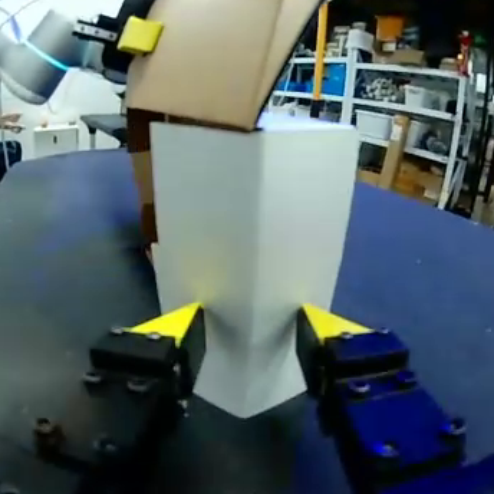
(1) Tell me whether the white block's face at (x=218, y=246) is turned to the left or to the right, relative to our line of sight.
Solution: Left
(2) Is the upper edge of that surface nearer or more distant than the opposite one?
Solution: Nearer
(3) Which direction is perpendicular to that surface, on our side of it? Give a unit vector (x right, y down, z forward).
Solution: [-0.60, 0.29, -0.75]
